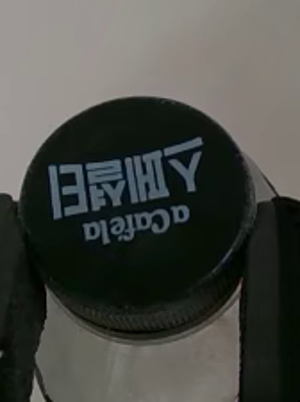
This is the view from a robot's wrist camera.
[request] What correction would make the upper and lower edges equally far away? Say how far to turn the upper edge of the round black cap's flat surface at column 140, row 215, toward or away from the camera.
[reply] turn it 25 deg toward the camera
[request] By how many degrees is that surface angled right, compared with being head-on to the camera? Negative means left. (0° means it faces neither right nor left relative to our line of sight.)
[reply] -7
